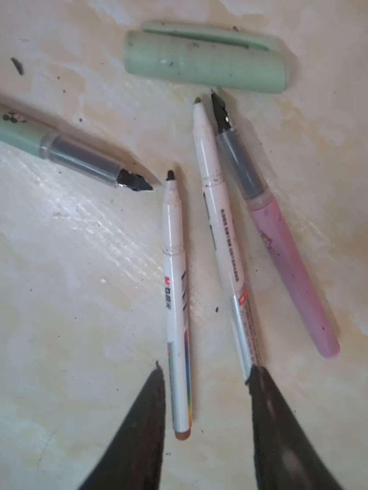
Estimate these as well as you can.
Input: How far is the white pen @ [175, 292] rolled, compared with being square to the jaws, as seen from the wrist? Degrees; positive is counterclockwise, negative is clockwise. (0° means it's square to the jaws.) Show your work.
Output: Ends: upper [169, 170]; lower [183, 439]
Axis, lower to upper (right, down, forward): [-0.04, -0.93, -0.36]
Fingers: [0.06, -0.52, 0.85]
Result: 1
